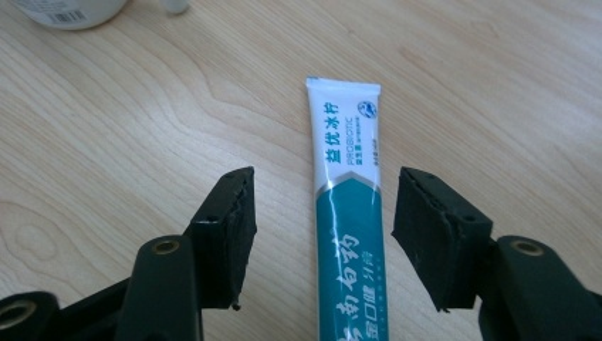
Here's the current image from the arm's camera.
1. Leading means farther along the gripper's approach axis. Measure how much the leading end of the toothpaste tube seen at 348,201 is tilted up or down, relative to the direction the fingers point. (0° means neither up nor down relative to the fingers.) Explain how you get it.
Ends: upper 342,73; lower 353,340
Axis, lower to upper (right, down, forward): [0.02, -0.92, 0.40]
Fingers: [-0.01, -0.31, 0.95]
Result: 49 deg up
